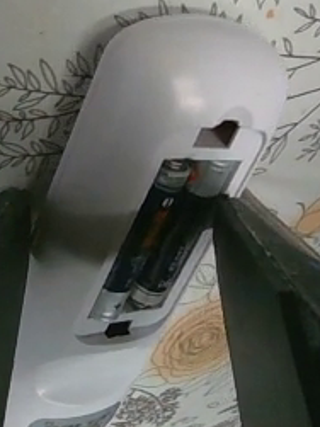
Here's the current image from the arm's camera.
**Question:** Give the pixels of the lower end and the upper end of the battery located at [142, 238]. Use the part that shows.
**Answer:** [99, 321] and [183, 158]

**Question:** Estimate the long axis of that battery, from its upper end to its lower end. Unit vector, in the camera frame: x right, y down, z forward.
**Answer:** x=-0.40, y=0.77, z=0.50

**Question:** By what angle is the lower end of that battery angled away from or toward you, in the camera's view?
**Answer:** 33° away

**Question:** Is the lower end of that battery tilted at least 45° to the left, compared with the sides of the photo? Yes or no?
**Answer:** No

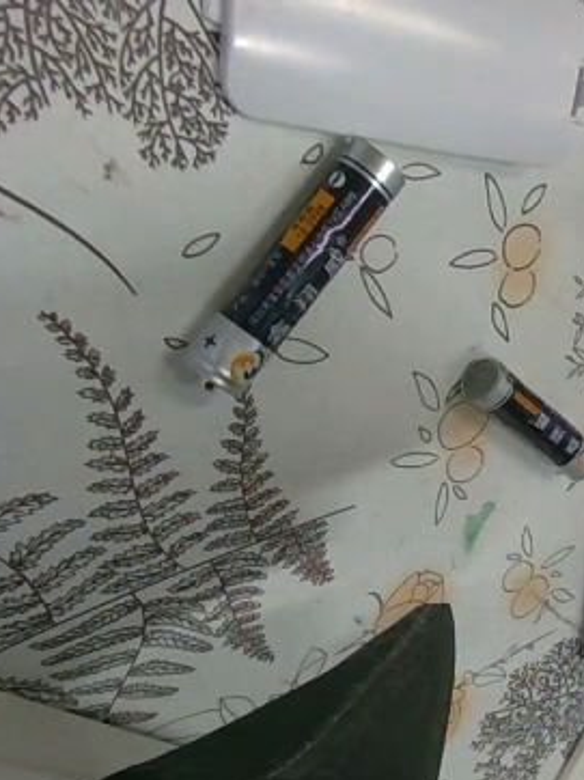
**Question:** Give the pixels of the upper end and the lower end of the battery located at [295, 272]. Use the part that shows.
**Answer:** [384, 154] and [207, 389]

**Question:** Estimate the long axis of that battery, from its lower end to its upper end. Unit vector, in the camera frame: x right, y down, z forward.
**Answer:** x=0.59, y=-0.81, z=-0.02

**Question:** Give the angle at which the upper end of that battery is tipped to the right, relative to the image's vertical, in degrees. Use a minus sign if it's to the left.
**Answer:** 37

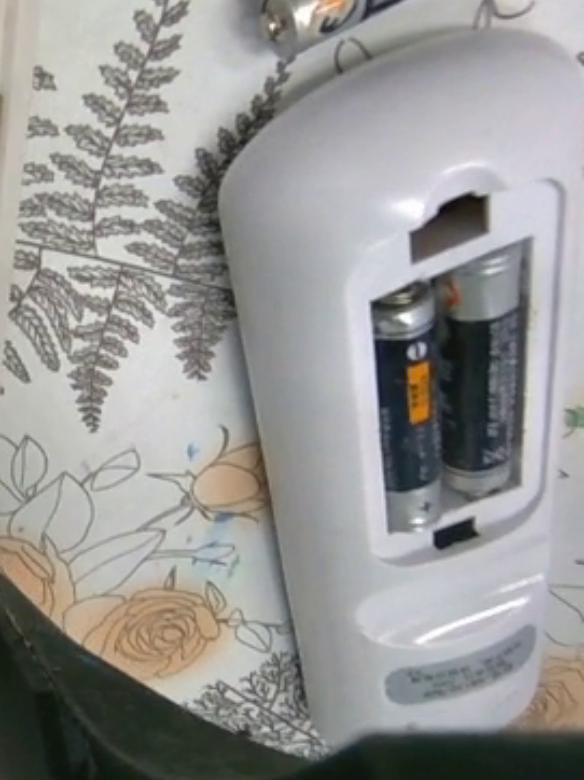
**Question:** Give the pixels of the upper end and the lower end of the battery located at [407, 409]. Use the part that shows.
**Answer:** [400, 286] and [414, 531]

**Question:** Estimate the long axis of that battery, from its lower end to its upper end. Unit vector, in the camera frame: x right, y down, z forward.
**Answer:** x=-0.13, y=-0.81, z=-0.58

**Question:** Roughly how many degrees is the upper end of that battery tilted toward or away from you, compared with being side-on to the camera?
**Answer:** 38° toward

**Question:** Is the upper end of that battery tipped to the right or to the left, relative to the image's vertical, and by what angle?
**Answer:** 3° left

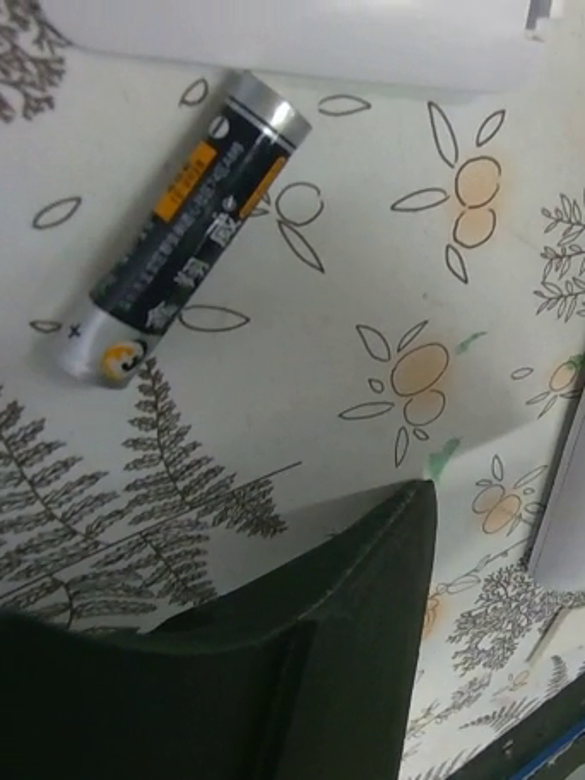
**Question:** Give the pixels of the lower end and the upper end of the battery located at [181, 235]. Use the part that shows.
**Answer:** [77, 377] and [284, 98]

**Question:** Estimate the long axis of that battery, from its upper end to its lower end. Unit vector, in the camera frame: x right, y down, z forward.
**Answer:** x=-0.57, y=0.79, z=0.22

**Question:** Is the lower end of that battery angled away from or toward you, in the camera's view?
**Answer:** Away

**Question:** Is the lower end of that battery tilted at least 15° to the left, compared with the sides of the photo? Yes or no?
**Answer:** Yes

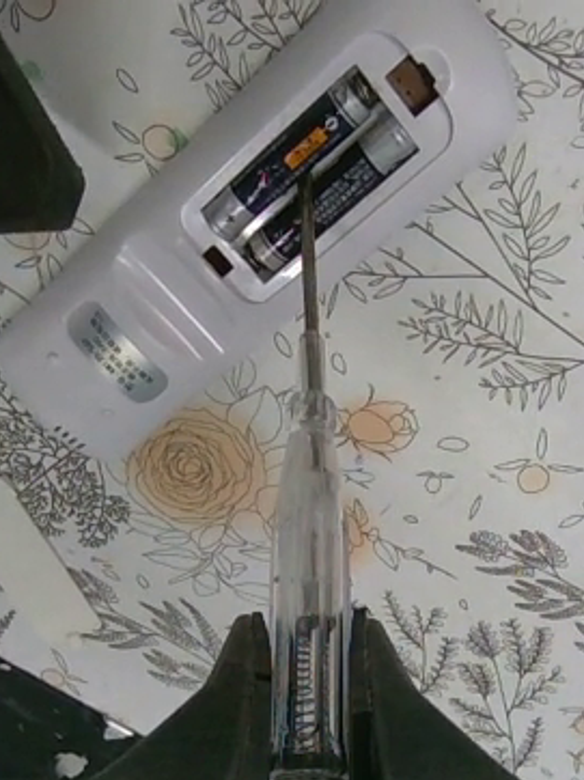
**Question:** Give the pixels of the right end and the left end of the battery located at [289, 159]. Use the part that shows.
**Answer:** [369, 87] and [213, 227]

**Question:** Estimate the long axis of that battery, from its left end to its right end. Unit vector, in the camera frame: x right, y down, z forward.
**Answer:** x=0.75, y=-0.57, z=-0.34

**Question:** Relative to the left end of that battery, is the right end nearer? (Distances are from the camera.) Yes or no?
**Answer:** Yes

